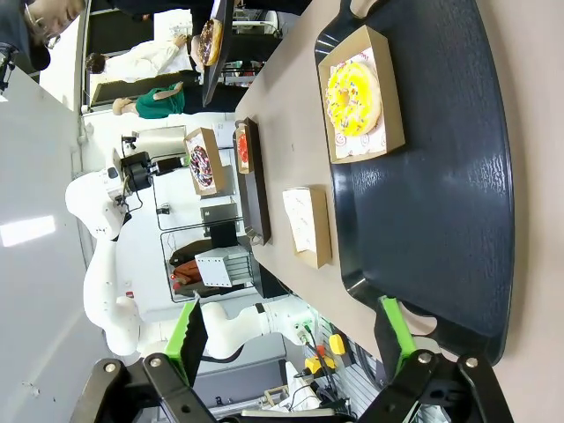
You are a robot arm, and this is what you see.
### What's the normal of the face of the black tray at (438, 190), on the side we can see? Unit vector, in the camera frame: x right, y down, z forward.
[-0.94, 0.14, -0.31]

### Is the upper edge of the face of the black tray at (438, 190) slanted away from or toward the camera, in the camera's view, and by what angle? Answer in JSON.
{"direction": "toward", "degrees": 8}

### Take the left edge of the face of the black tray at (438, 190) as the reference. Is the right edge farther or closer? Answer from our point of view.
Closer

